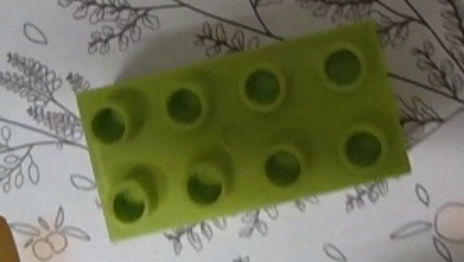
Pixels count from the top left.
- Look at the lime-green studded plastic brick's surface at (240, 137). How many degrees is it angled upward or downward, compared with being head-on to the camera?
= 12° downward
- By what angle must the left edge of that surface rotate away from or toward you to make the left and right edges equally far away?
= Turn it 12° toward me
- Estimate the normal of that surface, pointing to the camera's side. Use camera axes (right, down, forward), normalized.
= (-0.22, 0.20, -0.95)
